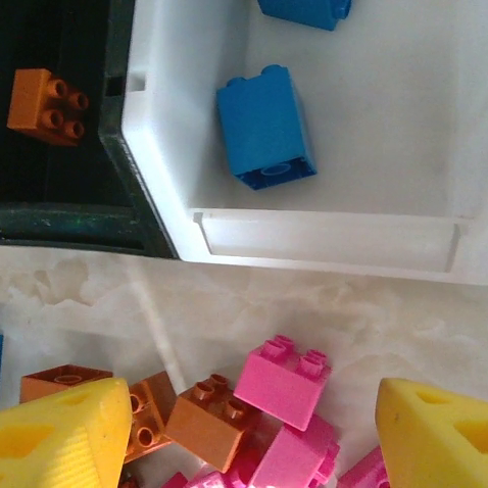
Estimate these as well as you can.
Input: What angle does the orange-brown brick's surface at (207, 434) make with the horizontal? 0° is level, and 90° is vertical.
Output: 3 degrees
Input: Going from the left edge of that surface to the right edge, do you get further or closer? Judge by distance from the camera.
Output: Closer
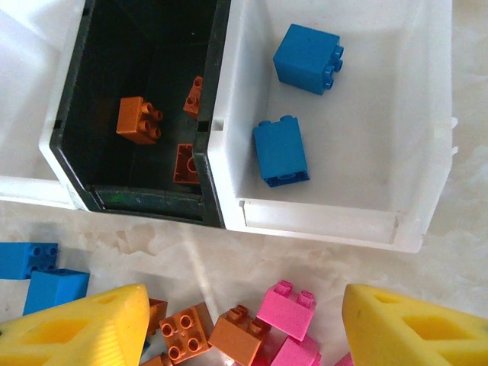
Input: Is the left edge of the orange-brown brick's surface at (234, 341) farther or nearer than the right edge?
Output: Farther
